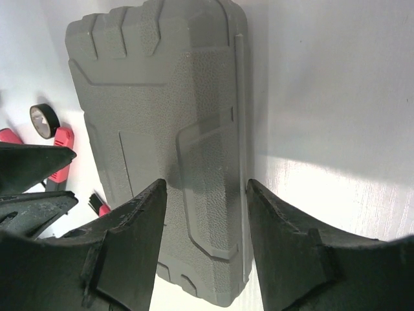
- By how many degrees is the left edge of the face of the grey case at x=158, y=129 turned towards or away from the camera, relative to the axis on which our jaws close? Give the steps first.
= Normal (right, down, forward): (-0.55, 0.38, -0.74)
Line between the fingertips: (1.00, 0.00, 0.00)
Result: away by 34 degrees
